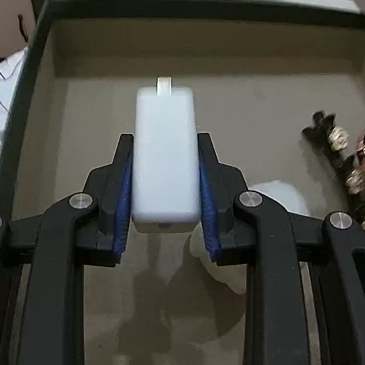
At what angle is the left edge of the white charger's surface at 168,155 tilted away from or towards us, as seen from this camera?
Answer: 1 degree towards
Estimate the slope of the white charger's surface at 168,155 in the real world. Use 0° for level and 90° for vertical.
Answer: 5 degrees
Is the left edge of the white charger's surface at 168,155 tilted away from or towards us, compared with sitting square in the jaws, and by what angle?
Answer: 1 degree away
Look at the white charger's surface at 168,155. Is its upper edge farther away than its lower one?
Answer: Yes
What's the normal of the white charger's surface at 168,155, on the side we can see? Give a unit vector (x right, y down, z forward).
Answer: x=0.05, y=-0.35, z=-0.94
